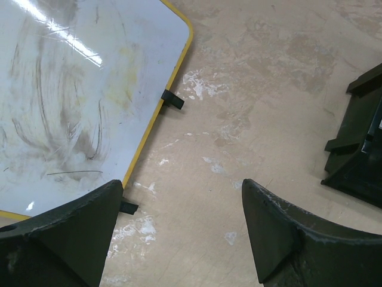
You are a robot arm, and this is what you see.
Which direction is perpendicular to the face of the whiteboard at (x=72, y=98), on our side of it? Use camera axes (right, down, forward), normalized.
x=0.51, y=0.08, z=-0.86
